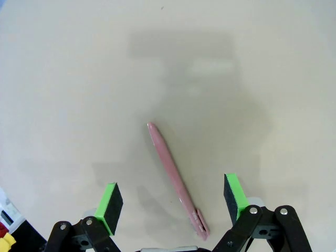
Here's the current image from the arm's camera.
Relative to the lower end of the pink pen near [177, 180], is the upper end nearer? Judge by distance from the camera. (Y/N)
Y
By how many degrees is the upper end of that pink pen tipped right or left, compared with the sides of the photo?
Left by 26 degrees.
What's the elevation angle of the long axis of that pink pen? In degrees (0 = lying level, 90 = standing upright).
0 degrees.
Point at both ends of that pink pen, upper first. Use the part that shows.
[149, 122] and [206, 239]
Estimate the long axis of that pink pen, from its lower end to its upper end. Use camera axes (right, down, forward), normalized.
[-0.40, -0.89, -0.21]
